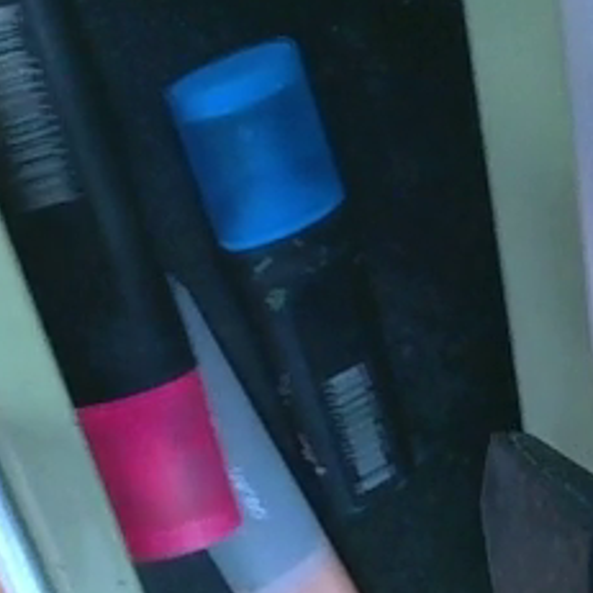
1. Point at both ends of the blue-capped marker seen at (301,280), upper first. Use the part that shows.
(222,56) and (379,503)
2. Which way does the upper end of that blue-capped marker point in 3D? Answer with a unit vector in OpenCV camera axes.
x=-0.29, y=-0.81, z=-0.52
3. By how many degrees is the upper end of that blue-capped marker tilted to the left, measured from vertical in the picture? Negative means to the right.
19
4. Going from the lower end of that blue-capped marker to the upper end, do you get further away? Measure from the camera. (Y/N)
N
